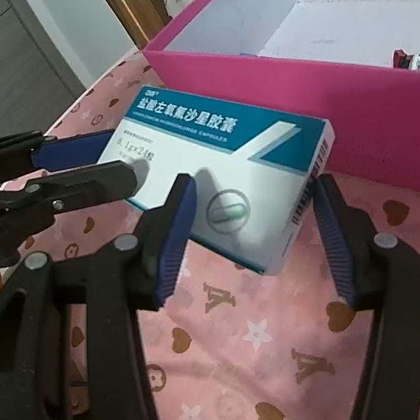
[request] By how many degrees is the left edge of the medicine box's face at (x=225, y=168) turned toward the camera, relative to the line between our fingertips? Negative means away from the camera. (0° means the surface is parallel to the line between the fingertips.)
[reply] -23
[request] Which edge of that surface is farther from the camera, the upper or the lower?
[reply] Upper
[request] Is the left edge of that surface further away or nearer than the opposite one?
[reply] Further away
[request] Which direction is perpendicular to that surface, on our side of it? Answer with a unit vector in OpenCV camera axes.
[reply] x=-0.50, y=-0.22, z=-0.84
